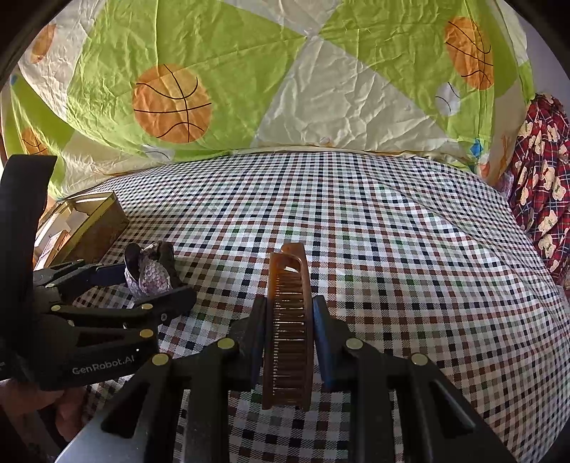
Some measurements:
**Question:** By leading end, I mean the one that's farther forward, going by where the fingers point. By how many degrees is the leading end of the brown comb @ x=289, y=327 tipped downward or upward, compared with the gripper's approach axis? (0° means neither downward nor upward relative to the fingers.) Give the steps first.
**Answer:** Ends: upper x=291, y=242; lower x=287, y=410
Axis, lower to upper (right, down, forward): [0.03, -0.73, 0.68]
Fingers: [0.01, -0.20, 0.98]
Result: up by 36 deg

